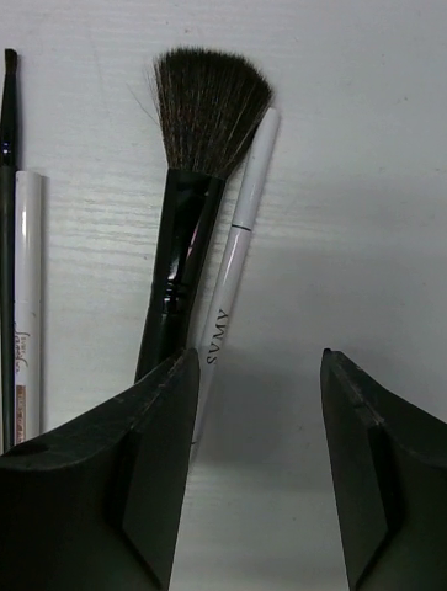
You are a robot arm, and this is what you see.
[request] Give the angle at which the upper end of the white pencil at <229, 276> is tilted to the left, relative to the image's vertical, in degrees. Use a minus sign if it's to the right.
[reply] -14
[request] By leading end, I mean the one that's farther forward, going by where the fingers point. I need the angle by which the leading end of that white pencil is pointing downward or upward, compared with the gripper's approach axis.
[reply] 44° up
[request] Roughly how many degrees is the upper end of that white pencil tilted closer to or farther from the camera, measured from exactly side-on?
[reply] 2° closer
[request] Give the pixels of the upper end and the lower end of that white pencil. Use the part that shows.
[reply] <270, 108> and <189, 441>
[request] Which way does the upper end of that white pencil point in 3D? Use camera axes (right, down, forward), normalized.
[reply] [0.23, -0.97, -0.07]
